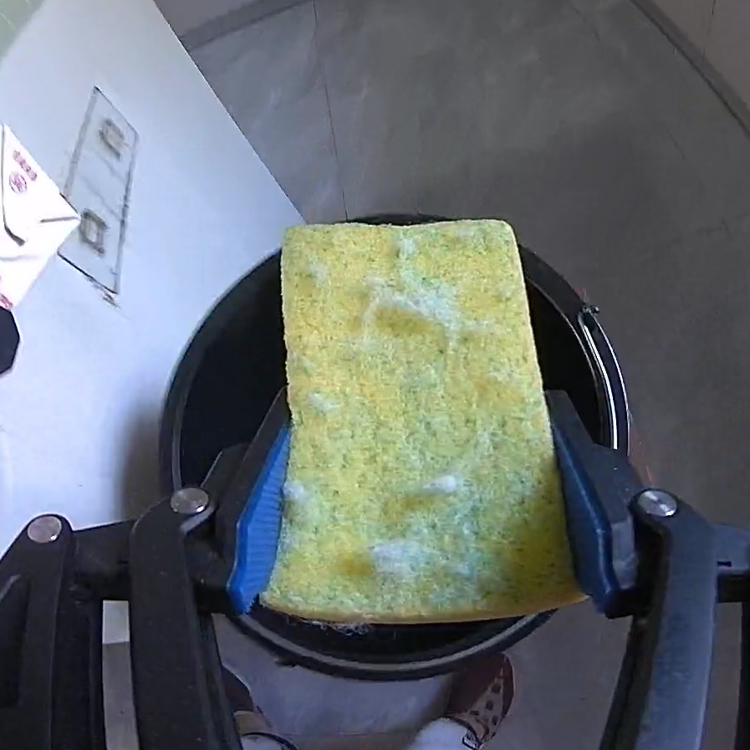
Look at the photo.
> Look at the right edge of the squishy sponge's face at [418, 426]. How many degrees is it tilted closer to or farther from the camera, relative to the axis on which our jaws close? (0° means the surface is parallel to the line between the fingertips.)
closer by 3°
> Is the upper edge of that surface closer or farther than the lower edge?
farther
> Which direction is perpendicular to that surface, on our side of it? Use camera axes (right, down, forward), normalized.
(-0.11, -0.46, -0.88)
